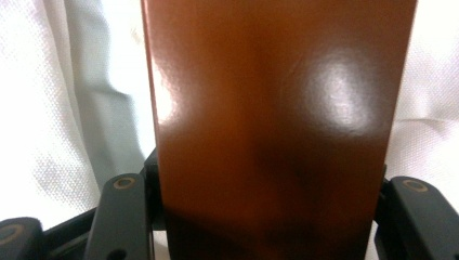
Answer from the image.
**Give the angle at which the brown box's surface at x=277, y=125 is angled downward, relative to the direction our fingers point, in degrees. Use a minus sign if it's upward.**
0

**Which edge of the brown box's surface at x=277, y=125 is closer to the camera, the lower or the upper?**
the upper edge

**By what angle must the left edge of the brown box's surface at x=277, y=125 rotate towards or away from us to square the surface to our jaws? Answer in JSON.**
{"turn": "towards", "degrees": 3}

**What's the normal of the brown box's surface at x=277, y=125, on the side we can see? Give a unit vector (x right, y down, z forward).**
x=-0.04, y=0.31, z=-0.95

